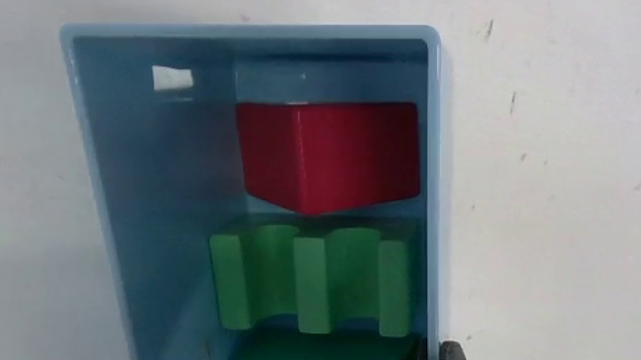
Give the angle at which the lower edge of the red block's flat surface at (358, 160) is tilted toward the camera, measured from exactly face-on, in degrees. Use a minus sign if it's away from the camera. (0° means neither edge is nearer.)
-3
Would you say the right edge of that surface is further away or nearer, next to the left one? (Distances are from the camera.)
Further away.
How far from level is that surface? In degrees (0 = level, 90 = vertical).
4 deg.
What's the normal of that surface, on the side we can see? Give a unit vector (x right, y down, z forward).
[0.55, 0.06, -0.83]
